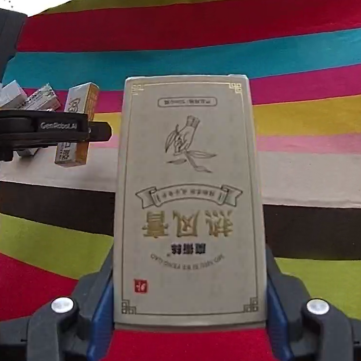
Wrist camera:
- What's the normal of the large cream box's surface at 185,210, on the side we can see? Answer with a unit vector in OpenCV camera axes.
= (-0.06, -0.24, -0.97)
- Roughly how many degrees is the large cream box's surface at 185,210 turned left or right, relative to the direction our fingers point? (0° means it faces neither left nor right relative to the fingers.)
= Left by 2°
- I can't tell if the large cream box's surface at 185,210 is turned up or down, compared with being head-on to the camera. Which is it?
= Up
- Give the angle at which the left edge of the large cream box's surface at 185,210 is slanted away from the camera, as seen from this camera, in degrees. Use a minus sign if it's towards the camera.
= 3
